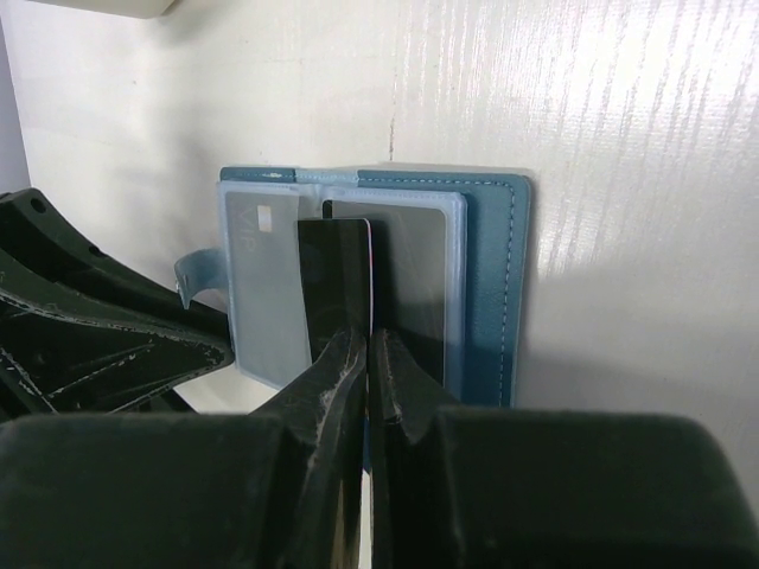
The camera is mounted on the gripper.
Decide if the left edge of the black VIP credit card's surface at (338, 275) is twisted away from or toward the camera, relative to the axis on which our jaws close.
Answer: Away from the camera
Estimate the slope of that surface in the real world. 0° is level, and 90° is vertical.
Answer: 3 degrees
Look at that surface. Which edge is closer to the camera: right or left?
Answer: The right edge
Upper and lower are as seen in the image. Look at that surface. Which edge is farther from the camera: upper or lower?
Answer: The lower edge
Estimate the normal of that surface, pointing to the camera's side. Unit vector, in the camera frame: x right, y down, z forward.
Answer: (-0.65, 0.18, -0.74)
